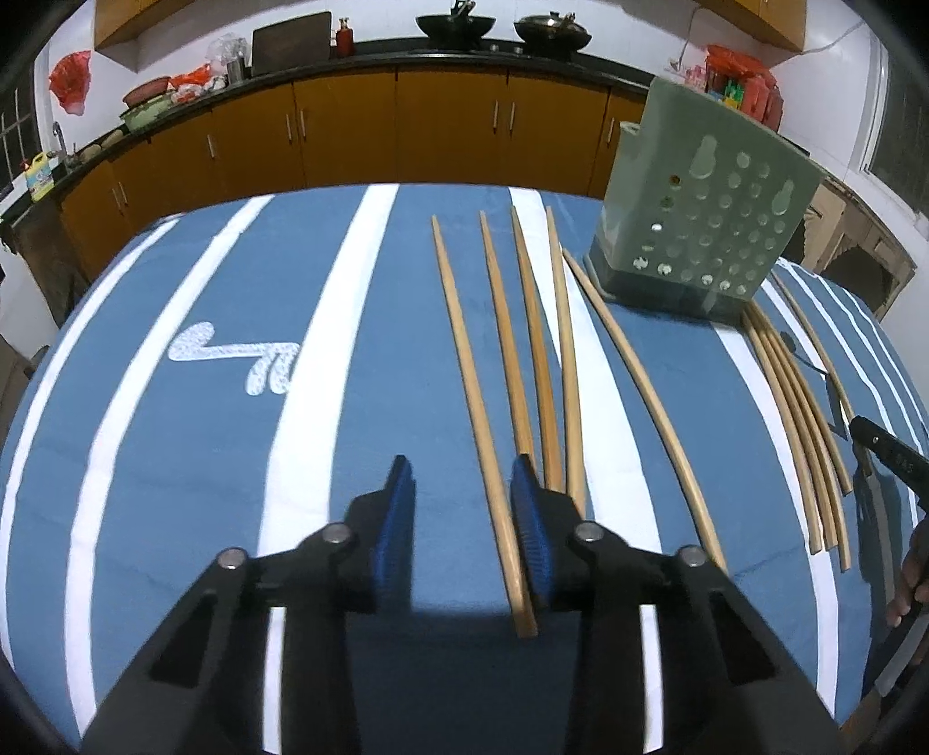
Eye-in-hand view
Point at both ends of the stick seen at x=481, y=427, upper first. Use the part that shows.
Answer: x=433, y=215 and x=526, y=637
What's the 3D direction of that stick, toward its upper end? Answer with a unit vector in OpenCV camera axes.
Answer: [-0.17, -0.78, 0.60]
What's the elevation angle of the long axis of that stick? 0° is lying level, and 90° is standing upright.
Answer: 1°.
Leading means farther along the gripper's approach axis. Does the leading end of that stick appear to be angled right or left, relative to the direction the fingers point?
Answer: Left.
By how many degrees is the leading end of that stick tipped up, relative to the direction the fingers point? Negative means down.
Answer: 37
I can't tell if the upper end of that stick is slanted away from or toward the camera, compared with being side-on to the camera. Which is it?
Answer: Away.
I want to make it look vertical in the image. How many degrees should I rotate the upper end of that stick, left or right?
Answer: Turn it 13° right.
